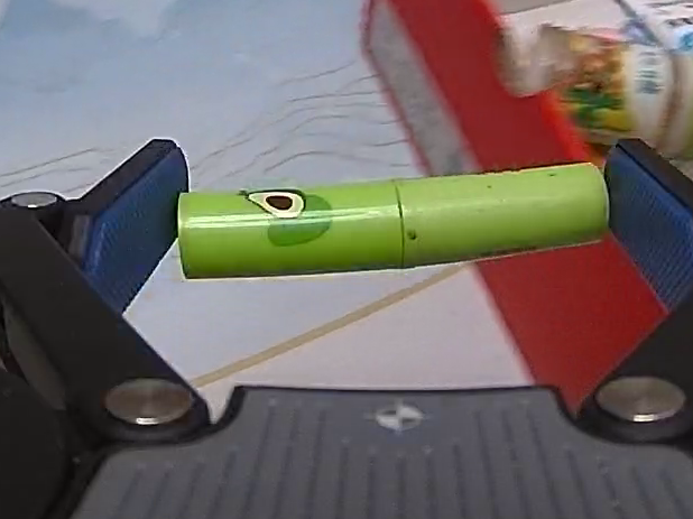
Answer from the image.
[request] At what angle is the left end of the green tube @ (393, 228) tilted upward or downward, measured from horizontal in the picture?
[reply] Down by 5 degrees.
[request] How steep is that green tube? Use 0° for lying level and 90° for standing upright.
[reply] 5 degrees.
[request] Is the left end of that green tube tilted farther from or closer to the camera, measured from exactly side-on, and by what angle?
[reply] Closer by 8 degrees.
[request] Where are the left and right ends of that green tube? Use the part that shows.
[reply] (178, 241) and (607, 203)
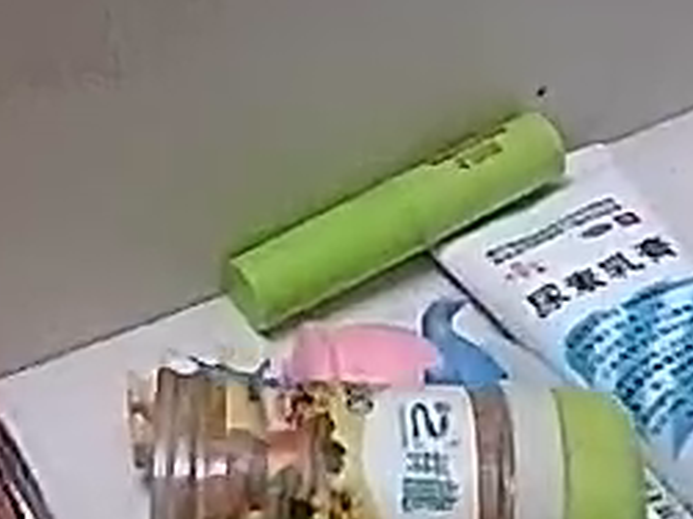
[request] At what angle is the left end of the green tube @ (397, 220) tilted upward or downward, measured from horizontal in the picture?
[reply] Down by 27 degrees.
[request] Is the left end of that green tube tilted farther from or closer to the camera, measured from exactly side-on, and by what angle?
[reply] Closer by 25 degrees.
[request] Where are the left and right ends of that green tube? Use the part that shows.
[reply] (233, 303) and (560, 137)
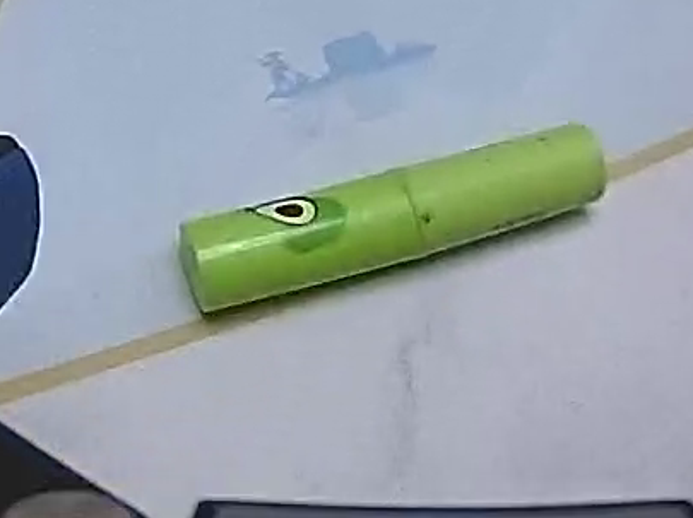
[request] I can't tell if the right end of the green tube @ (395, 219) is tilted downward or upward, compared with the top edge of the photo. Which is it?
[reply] Up.
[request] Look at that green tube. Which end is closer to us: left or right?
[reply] Left.
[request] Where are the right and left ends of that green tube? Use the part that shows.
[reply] (604, 152) and (184, 279)
